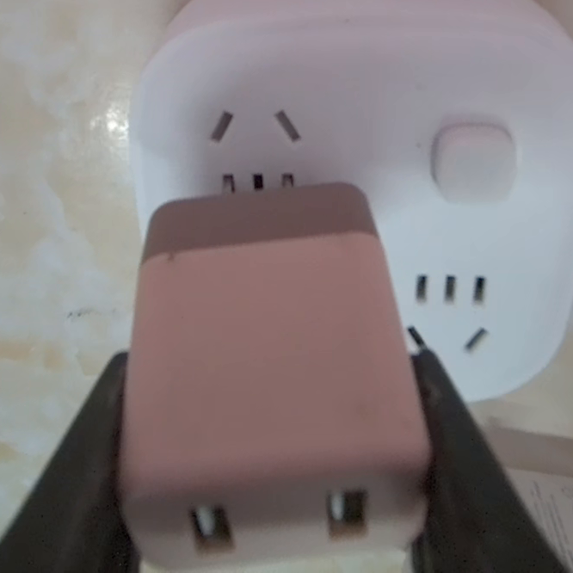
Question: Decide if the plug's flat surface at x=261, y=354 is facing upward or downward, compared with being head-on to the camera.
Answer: up

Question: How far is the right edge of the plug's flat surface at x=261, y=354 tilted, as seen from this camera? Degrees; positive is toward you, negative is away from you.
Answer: 6

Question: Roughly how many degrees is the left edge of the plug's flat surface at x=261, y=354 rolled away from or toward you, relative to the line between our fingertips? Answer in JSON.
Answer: {"direction": "away", "degrees": 5}

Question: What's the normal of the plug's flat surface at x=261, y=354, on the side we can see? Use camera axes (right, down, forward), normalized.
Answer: x=-0.06, y=-0.61, z=-0.79

